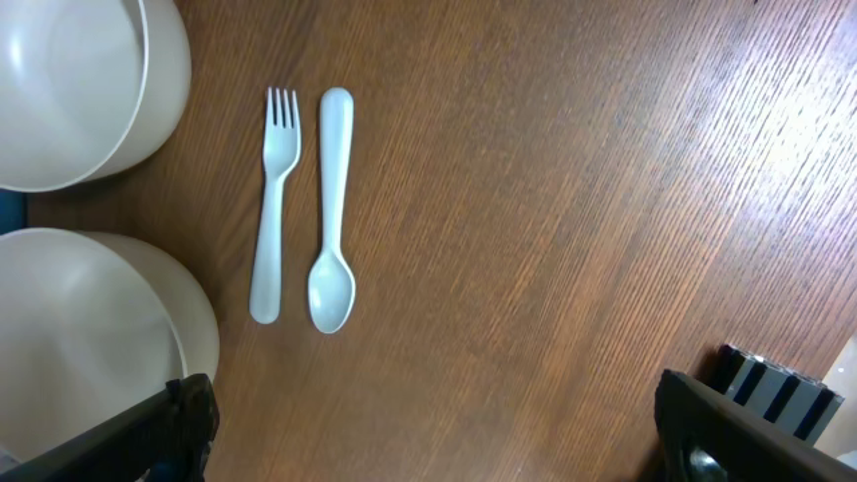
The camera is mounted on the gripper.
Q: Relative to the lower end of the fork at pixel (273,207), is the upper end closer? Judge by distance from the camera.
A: Yep
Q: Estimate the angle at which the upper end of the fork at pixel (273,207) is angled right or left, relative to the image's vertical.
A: Right by 6°
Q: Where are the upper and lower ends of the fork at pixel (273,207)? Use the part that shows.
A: (286,89) and (261,323)
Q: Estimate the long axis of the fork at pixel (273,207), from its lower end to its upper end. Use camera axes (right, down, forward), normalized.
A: [0.16, -0.97, -0.16]
